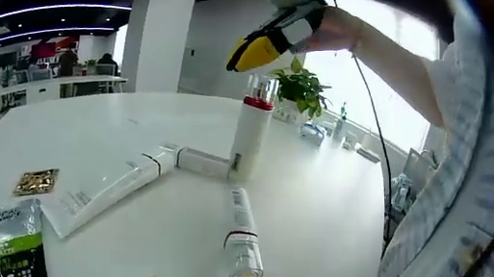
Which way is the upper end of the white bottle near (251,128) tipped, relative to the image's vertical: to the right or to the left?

to the right

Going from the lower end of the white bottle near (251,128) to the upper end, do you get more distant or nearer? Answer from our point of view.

nearer

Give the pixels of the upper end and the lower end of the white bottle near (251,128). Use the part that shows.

(266,76) and (235,180)

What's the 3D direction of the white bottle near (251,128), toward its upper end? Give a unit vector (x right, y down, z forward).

x=0.30, y=-0.94, z=-0.20

